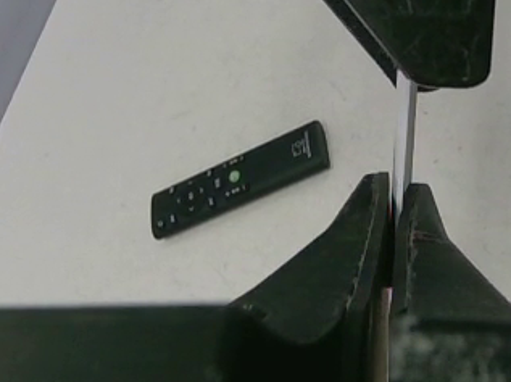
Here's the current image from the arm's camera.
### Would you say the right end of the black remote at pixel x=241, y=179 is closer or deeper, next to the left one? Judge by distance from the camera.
Closer

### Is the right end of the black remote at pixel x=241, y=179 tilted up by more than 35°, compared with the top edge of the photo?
No

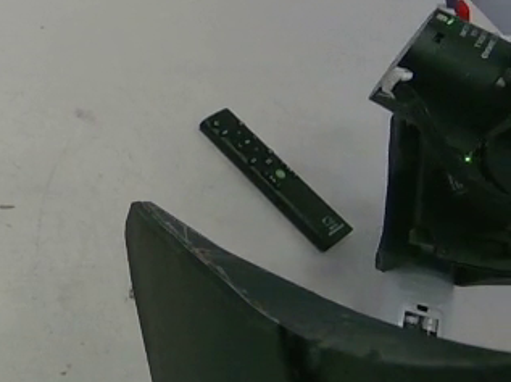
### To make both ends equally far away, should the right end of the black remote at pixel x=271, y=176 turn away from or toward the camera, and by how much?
Turn it 7° away from the camera

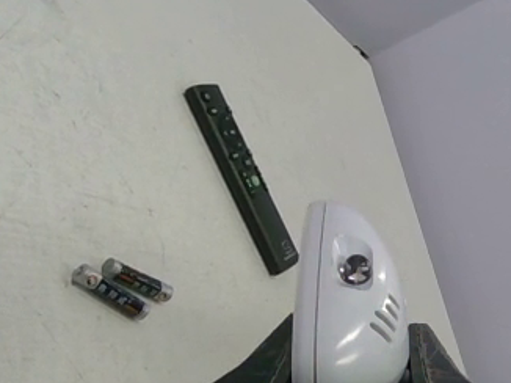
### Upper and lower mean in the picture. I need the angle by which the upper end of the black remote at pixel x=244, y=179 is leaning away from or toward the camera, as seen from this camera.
2° away

